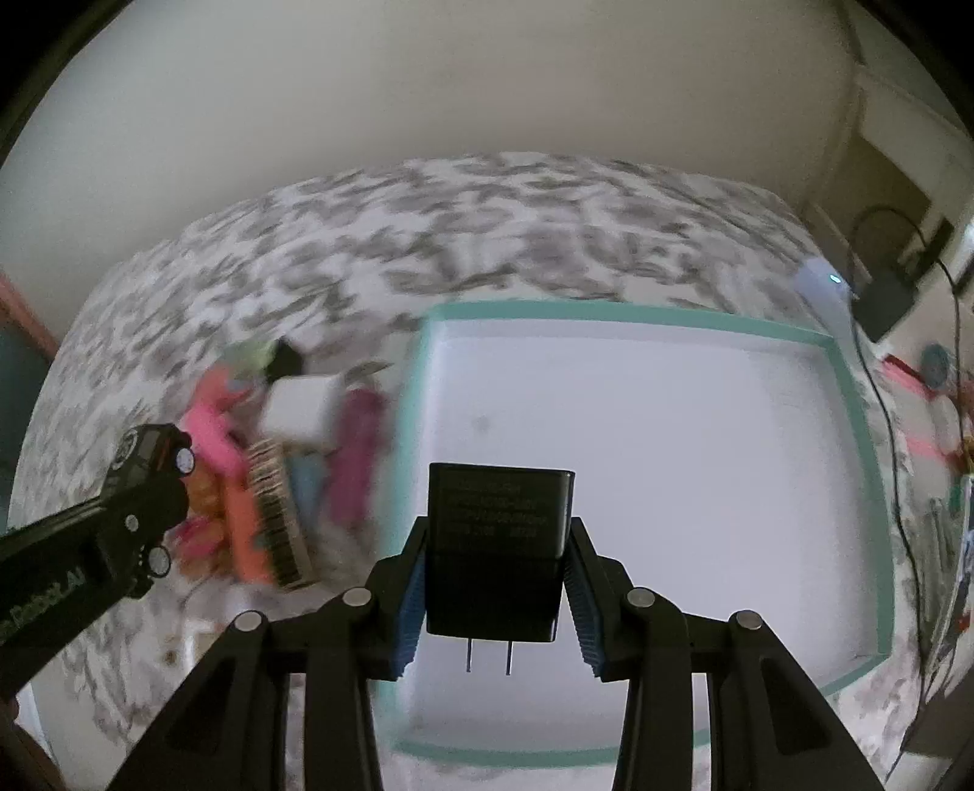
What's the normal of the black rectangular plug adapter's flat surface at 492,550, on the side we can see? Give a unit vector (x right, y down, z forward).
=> x=-0.09, y=-0.24, z=-0.97
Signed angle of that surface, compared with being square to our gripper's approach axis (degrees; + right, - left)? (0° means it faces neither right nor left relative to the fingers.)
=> -4
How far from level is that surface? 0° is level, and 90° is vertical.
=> 16°
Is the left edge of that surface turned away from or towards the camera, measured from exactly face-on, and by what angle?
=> Away from the camera by 4°
